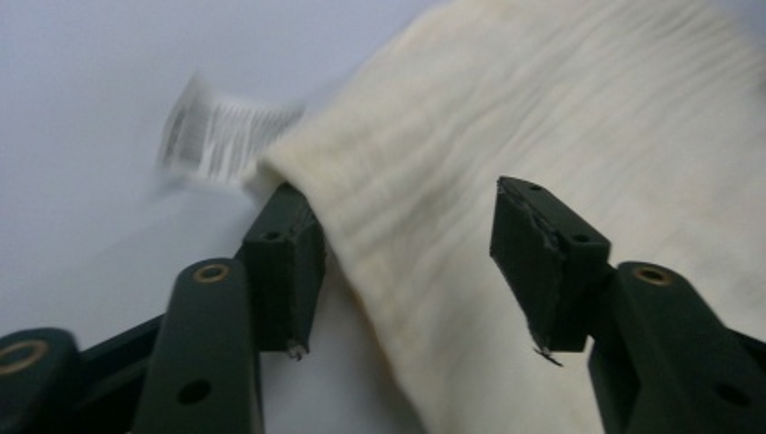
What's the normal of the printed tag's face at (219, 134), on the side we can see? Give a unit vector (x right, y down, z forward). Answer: [0.30, -0.36, -0.89]
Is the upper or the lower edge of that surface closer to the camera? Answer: lower
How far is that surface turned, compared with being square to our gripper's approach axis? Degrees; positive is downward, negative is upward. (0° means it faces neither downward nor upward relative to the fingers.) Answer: -39
